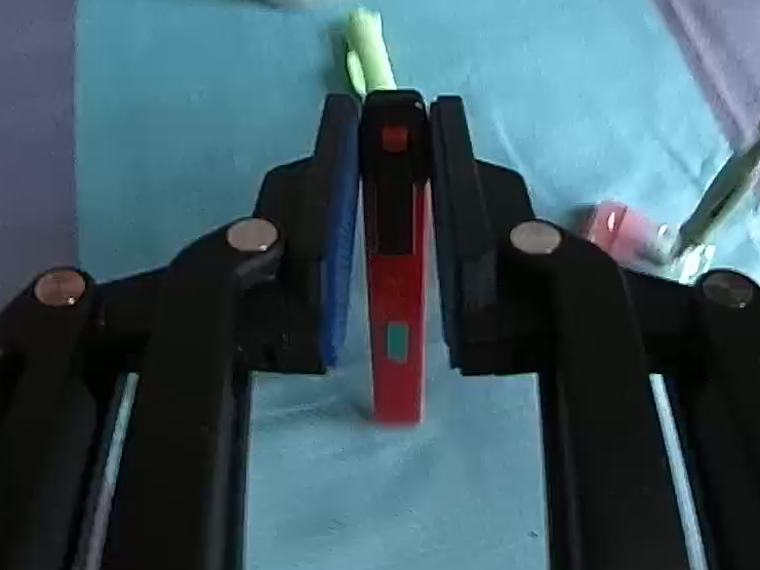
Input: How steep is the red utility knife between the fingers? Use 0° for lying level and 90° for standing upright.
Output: 56 degrees.
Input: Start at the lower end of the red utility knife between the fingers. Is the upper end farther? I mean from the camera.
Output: Nope.
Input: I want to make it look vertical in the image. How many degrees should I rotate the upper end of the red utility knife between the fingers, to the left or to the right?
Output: Turn it 2 degrees to the right.
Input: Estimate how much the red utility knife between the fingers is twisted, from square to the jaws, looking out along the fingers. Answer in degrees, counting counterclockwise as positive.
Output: 1
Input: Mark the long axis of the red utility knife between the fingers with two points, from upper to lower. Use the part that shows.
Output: (393, 91) and (402, 424)
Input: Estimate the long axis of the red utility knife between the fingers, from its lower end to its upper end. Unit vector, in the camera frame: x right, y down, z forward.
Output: x=-0.03, y=-0.70, z=-0.71
